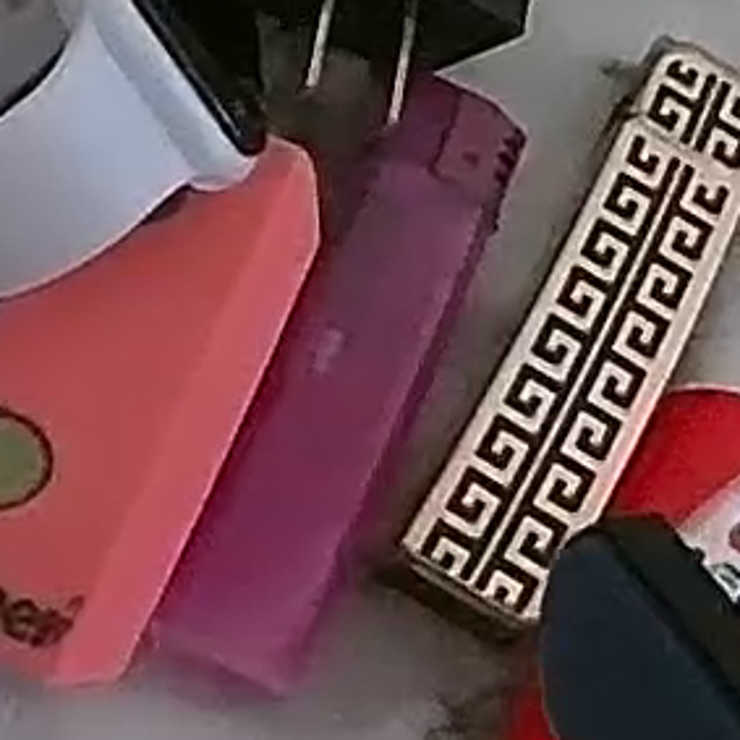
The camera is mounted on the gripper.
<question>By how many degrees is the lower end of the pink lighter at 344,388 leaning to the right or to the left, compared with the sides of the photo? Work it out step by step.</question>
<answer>Ends: lower 210,681; upper 464,89
Result: Left by 23°.</answer>
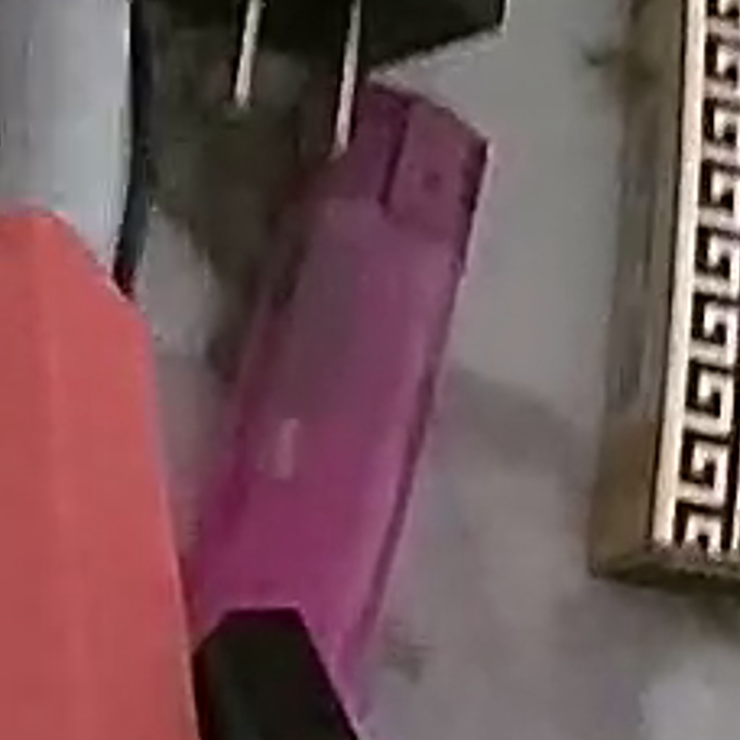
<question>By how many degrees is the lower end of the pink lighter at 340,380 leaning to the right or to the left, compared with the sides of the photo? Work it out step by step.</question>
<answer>Ends: lower 250,665; upper 423,92
Result: Left by 17°.</answer>
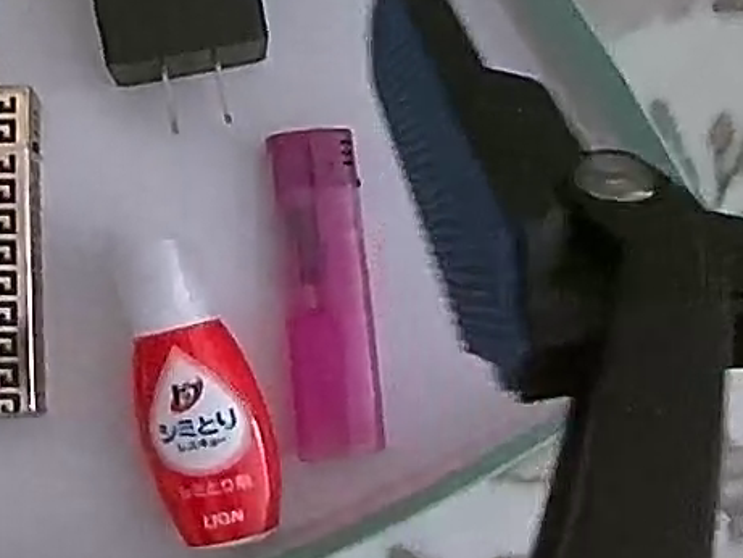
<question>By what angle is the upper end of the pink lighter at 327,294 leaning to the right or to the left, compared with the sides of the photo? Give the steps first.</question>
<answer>Ends: upper 309,128; lower 342,458
Result: Left by 6°.</answer>
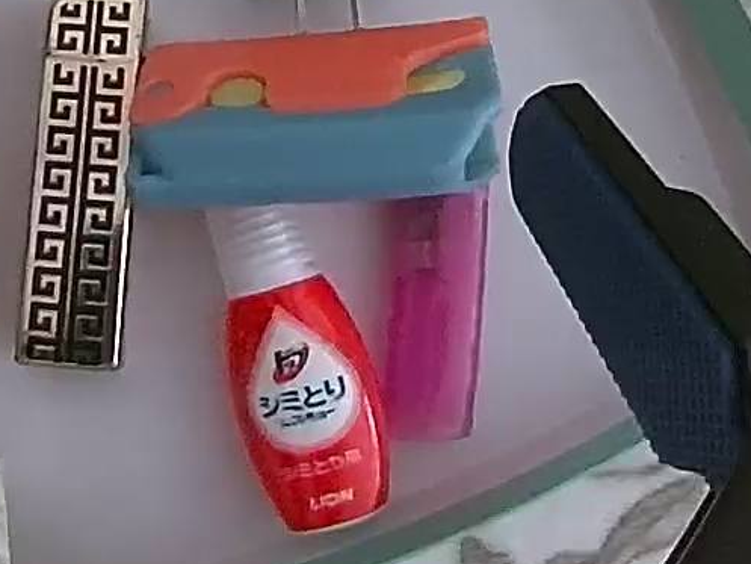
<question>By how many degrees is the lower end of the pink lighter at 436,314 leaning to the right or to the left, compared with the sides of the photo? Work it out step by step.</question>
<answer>Ends: lower 424,440; upper 443,186
Result: Left by 4°.</answer>
